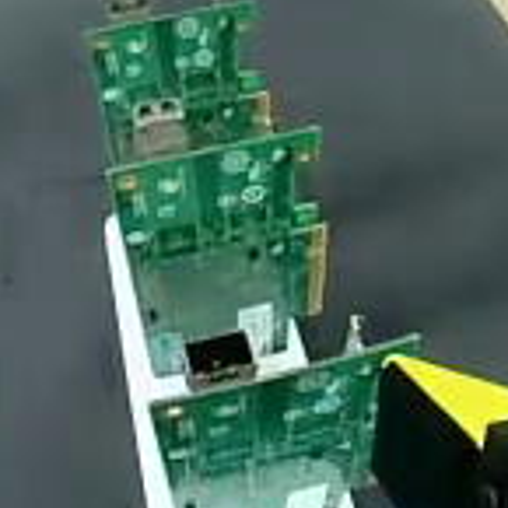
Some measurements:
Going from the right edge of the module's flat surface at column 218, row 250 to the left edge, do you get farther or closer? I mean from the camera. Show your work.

Normal (right, down, forward): (0.24, 0.75, -0.62)
Result: Closer

